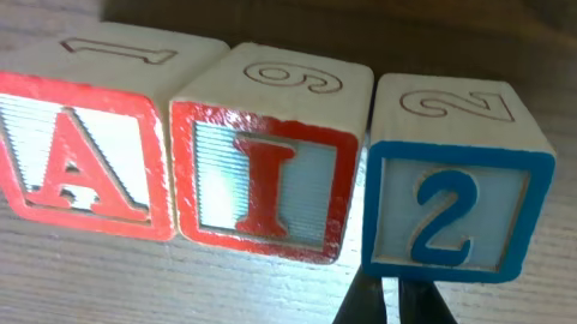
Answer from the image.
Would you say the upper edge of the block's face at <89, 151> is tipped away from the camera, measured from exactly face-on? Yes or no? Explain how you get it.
Normal (right, down, forward): (-0.26, 0.51, -0.82)
Result: no
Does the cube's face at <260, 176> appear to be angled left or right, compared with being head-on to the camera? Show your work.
Normal (right, down, forward): (-0.24, 0.53, -0.82)
Result: left
